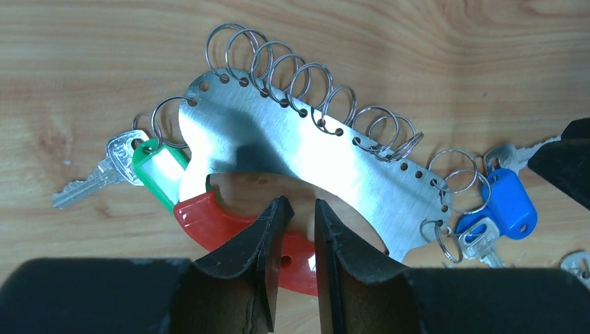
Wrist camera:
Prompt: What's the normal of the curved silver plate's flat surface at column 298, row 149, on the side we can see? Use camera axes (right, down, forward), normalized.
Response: (0.15, 0.20, -0.97)

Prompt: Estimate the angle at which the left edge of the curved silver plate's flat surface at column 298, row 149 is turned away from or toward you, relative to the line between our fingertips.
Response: 9 deg toward

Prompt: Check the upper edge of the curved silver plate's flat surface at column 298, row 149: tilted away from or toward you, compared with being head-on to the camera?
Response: Toward

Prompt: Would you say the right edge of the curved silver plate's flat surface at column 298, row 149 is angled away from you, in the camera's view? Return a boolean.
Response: True

